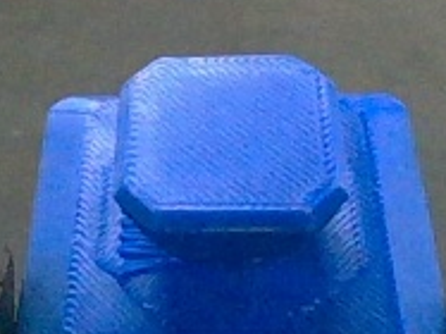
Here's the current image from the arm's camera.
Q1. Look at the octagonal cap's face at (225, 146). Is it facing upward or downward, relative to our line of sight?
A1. up

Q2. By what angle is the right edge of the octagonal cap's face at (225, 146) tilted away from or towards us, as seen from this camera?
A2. 2° towards

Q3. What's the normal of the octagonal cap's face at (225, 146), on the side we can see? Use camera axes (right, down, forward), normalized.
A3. x=-0.03, y=-0.64, z=-0.77

